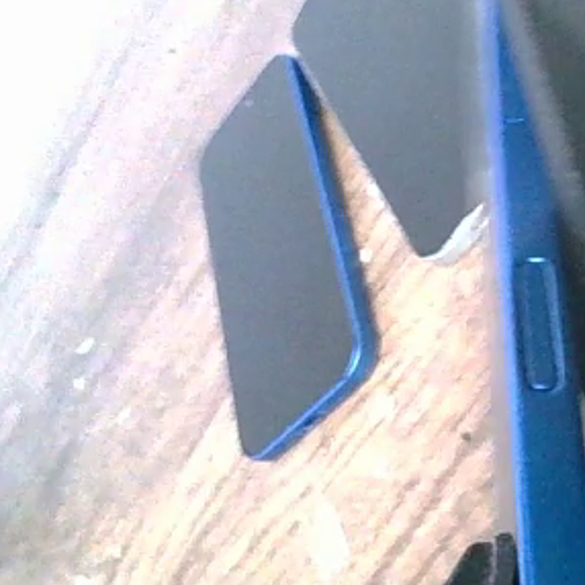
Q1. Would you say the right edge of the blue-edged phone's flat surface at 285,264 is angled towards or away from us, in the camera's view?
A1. towards

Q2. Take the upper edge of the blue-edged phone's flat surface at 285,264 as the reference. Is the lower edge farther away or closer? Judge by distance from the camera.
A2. closer

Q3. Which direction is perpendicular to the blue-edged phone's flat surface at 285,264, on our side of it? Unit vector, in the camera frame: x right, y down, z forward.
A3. [-0.84, -0.20, -0.51]

